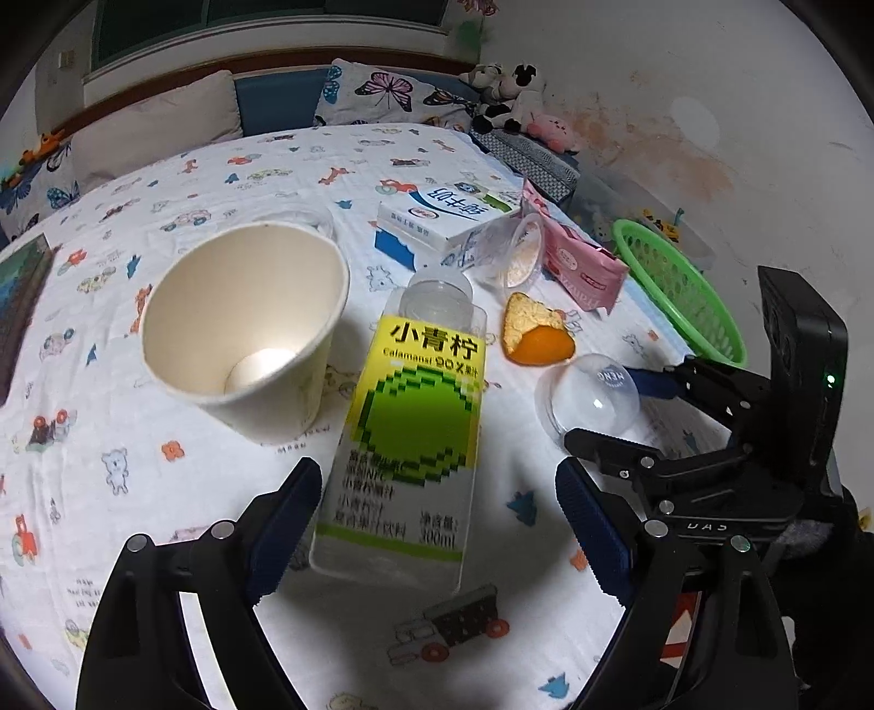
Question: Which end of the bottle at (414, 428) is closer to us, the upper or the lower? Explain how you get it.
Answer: Ends: upper (448, 267); lower (382, 587)
Axis, lower to upper (right, down, forward): x=0.15, y=-0.77, z=0.62
Result: The lower end.

